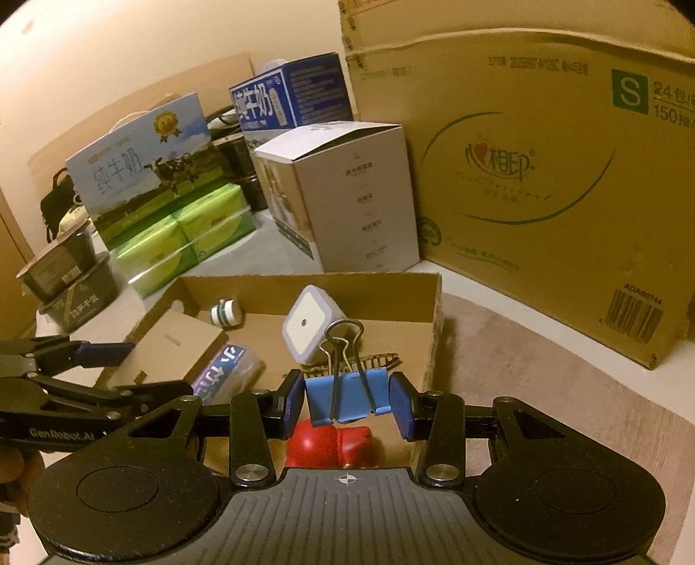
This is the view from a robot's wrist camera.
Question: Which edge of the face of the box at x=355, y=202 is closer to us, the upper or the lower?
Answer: the upper edge

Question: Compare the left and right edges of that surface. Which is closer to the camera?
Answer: the left edge

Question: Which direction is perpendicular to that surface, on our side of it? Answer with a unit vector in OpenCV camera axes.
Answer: (0.52, 0.42, -0.74)

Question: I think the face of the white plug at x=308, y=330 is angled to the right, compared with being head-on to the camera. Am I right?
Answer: no

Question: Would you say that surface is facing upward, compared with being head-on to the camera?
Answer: yes

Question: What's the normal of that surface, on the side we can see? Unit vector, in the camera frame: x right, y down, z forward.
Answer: (-0.69, -0.31, -0.65)

